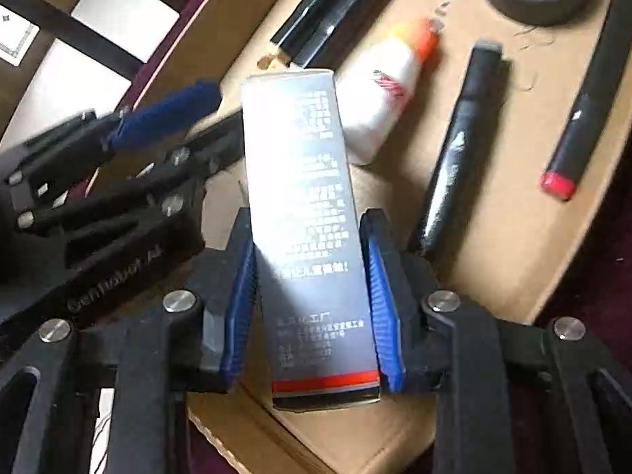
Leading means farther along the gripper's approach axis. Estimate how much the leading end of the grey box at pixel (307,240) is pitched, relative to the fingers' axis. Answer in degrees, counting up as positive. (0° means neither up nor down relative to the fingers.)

50

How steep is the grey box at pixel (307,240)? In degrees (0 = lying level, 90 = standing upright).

5 deg.

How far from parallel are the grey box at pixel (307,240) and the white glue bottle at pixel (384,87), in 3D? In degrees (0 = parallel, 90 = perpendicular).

34 deg.

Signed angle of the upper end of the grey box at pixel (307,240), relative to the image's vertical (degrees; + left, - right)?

7

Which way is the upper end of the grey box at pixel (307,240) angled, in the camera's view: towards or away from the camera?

Away.

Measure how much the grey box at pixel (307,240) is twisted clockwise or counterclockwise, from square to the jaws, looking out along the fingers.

Counterclockwise by 9 deg.

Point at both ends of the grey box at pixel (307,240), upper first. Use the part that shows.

(289,70) and (327,406)

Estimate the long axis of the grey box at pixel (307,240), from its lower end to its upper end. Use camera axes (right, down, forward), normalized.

(-0.12, -0.98, 0.13)

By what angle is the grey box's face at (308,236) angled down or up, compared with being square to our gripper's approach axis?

Up by 40 deg.

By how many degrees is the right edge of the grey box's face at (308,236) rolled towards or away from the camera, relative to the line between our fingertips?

Away by 1 deg.

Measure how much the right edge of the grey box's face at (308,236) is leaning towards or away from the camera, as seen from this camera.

0 deg.

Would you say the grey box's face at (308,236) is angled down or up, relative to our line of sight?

Up.

